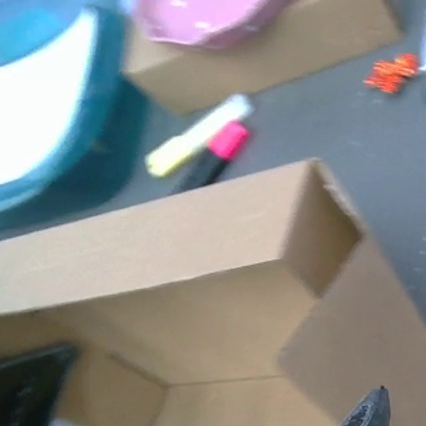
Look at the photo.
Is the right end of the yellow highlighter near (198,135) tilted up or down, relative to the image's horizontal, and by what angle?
Up by 37 degrees
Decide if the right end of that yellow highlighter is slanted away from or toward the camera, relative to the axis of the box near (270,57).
Away from the camera
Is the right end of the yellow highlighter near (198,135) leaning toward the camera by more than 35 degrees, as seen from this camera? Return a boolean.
False
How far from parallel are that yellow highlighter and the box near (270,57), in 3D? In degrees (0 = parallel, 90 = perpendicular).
24 degrees
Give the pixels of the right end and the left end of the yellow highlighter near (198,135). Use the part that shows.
(248,98) and (148,172)
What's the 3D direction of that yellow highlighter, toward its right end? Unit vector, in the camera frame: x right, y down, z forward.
[0.74, -0.57, -0.37]
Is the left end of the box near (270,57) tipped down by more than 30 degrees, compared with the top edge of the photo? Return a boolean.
False
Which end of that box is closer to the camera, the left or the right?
The right end
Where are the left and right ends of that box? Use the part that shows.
(133,94) and (399,23)
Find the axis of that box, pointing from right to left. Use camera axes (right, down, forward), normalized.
[-0.81, 0.20, 0.55]
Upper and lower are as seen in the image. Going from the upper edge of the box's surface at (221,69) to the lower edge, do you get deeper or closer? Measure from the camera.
Deeper
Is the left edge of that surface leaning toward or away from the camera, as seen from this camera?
Away from the camera
